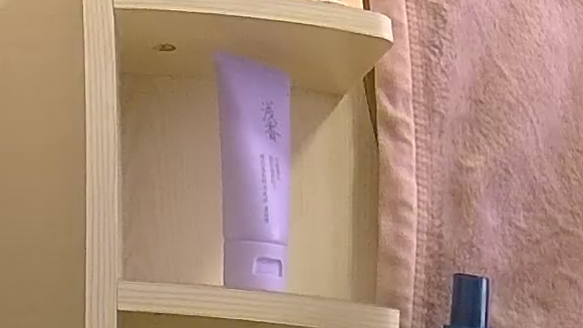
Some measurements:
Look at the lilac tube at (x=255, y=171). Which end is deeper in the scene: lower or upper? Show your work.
Ends: lower (x=253, y=289); upper (x=252, y=54)
Axis, upper to lower (right, down, forward): [-0.04, 0.97, -0.25]
Result: The upper end.
